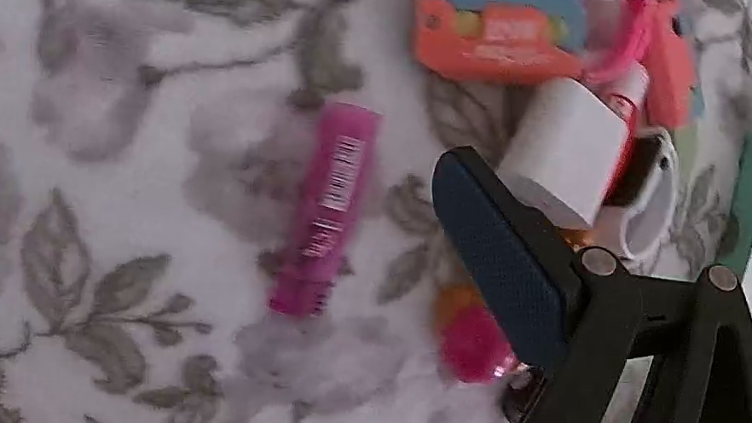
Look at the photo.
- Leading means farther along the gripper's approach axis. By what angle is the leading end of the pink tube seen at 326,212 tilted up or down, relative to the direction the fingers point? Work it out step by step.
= Ends: upper 355,104; lower 292,319
Axis, lower to upper (right, down, forward): x=0.24, y=-0.97, z=0.01
Fingers: x=-0.29, y=-0.62, z=0.73
Result: Up by 56°.
